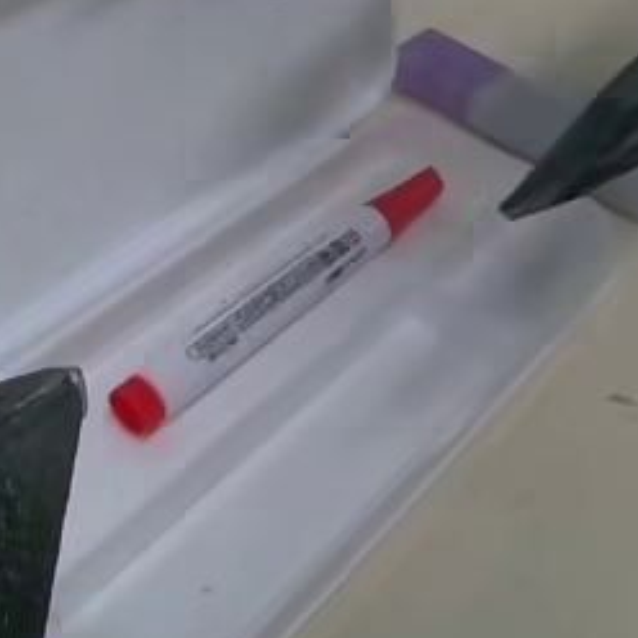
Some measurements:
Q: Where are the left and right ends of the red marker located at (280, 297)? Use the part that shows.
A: (119, 421) and (440, 176)
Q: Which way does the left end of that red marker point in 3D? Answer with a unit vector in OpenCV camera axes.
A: (-0.66, 0.53, -0.53)
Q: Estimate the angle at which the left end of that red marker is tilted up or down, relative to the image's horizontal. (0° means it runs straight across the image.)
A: 37° down
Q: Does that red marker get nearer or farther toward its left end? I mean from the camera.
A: nearer
